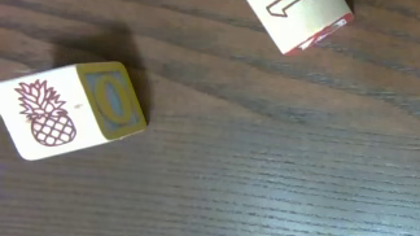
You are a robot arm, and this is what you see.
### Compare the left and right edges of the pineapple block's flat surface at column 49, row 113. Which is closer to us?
right

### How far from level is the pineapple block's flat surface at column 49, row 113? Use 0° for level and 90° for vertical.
1 degree

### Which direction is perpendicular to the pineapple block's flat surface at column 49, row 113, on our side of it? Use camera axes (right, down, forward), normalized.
(-0.34, 0.15, -0.93)

